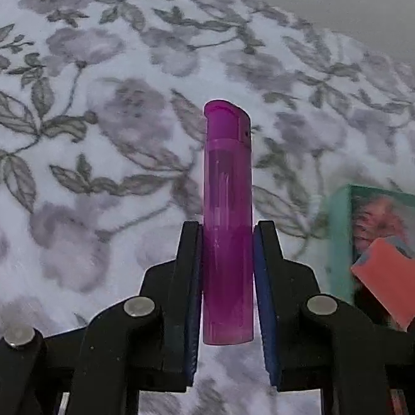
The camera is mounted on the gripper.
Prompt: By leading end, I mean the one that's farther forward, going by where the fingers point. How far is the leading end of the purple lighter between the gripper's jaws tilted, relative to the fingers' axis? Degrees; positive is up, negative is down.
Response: 59

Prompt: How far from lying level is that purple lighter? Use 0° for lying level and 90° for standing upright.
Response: 17 degrees

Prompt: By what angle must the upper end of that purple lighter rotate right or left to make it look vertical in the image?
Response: 0 degrees

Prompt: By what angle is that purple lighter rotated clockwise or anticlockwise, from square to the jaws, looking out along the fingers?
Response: 0 degrees

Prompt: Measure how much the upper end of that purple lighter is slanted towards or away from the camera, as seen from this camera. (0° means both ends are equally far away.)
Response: away by 2 degrees

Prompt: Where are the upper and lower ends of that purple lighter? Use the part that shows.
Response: column 228, row 100 and column 228, row 345

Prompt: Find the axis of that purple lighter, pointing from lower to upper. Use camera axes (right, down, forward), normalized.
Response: (0.01, -1.00, 0.08)

